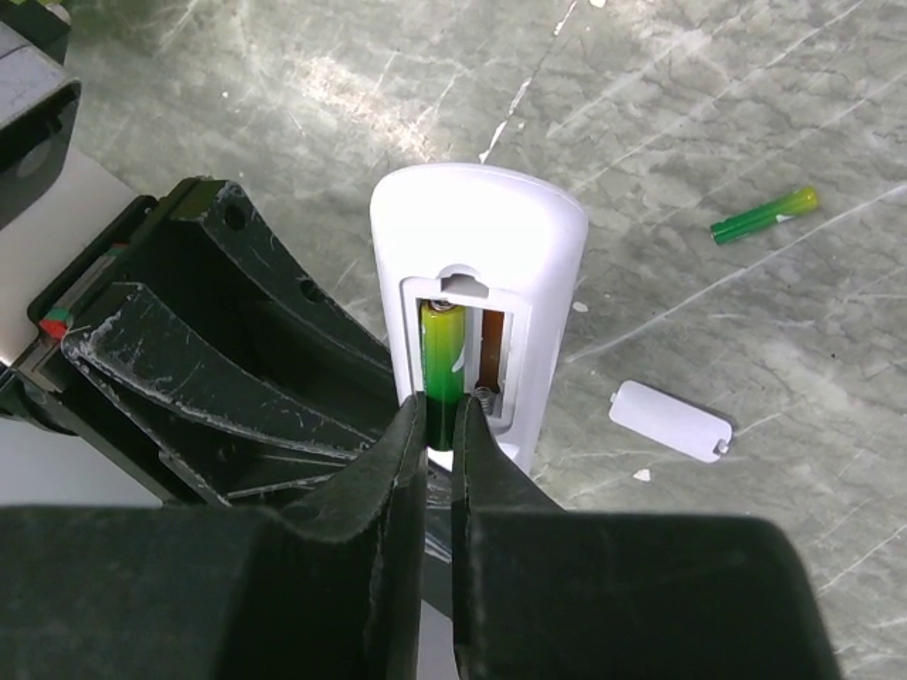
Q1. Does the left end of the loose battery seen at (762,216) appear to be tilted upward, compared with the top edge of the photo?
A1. no

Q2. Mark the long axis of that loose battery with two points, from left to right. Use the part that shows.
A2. (712,236) and (817,195)

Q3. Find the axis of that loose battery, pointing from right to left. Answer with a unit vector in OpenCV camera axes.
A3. x=-0.82, y=0.32, z=0.48

